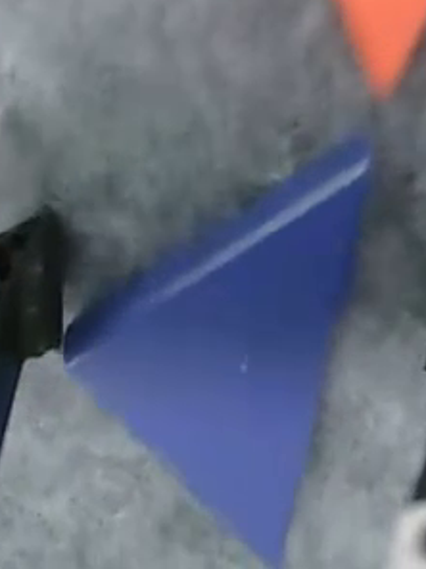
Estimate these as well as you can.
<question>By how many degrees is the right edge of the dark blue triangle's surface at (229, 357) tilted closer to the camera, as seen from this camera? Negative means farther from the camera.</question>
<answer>-3</answer>
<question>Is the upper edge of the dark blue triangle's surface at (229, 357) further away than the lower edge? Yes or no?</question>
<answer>No.</answer>
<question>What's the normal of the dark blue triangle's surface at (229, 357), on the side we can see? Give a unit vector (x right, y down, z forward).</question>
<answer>[0.03, 0.51, -0.86]</answer>
